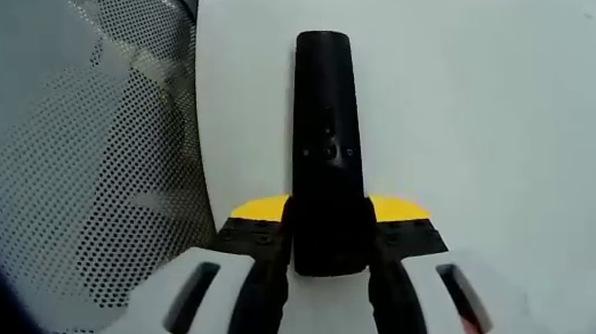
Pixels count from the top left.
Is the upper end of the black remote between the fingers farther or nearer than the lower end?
farther

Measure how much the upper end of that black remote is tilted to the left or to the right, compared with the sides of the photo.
3 degrees left

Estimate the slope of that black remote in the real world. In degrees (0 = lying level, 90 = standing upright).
2 degrees

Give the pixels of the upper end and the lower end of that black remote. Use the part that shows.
321,31 and 332,276

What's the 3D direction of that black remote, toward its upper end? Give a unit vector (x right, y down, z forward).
(-0.01, -0.99, 0.14)

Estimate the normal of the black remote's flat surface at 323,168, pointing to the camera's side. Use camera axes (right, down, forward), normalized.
(-0.11, -0.13, -0.99)

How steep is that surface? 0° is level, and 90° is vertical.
3 degrees

